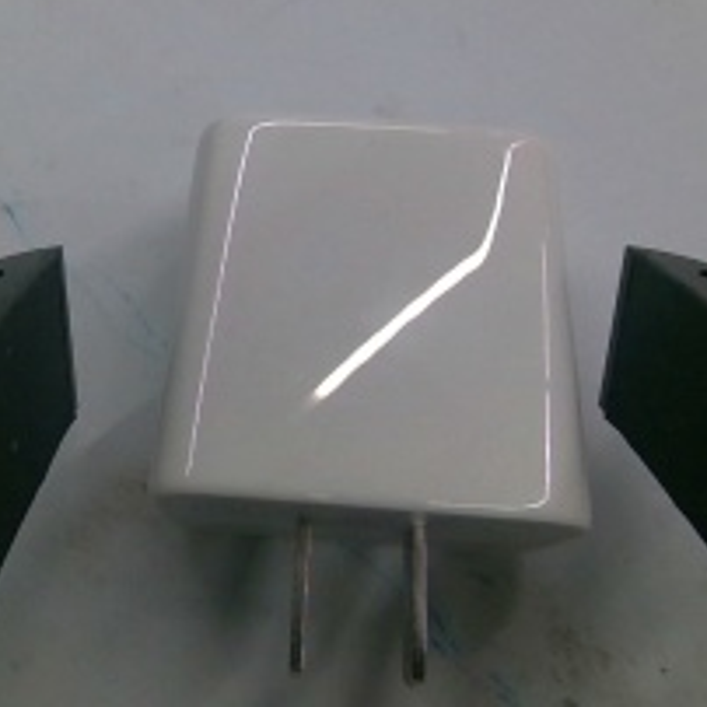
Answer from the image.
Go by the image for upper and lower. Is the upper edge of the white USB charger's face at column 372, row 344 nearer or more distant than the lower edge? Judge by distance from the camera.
More distant.
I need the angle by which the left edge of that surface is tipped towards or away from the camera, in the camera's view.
8 degrees towards the camera.
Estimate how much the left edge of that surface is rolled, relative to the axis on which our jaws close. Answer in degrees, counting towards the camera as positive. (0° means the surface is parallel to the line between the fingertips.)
0
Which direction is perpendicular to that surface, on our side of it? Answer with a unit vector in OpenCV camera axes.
(0.10, -0.34, -0.93)
